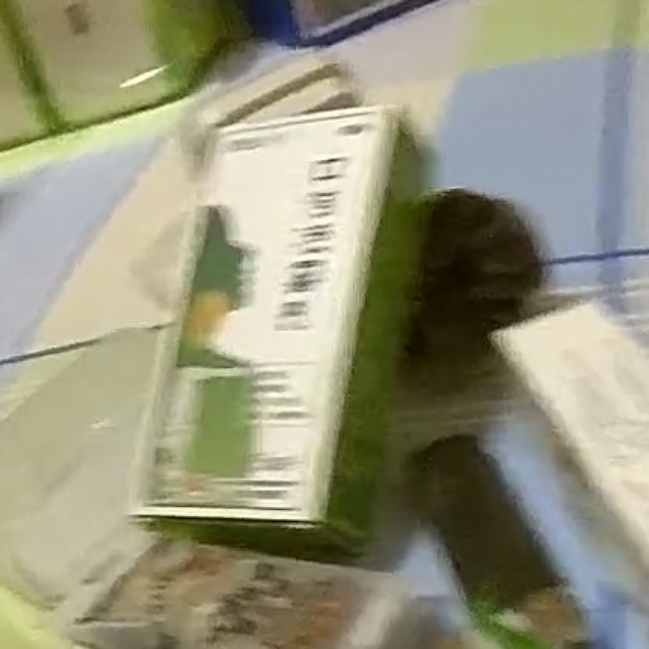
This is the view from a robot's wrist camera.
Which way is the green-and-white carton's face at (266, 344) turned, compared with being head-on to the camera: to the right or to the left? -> left
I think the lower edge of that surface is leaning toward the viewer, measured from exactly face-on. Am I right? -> yes
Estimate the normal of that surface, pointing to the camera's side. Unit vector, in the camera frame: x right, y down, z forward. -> [-0.49, -0.40, -0.78]
